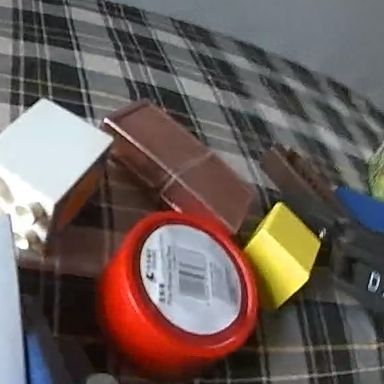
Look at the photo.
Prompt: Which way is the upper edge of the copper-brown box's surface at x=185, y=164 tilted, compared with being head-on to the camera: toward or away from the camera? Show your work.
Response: Normal (right, down, forward): x=0.53, y=-0.66, z=-0.54
Result: away

